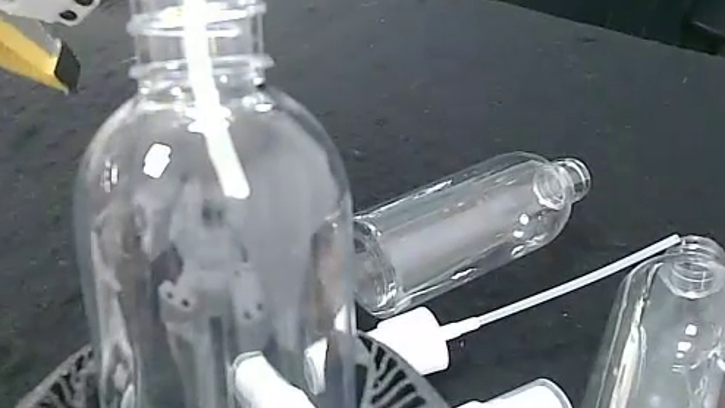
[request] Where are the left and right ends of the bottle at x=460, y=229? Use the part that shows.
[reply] x=349, y=286 and x=585, y=165
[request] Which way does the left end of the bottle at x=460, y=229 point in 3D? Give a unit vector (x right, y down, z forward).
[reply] x=-0.79, y=0.37, z=-0.49
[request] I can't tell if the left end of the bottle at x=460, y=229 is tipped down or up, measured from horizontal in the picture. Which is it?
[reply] Down
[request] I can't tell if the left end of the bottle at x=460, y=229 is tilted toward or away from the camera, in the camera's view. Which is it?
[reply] Toward the camera
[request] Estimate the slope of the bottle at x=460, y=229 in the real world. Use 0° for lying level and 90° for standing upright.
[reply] 1°
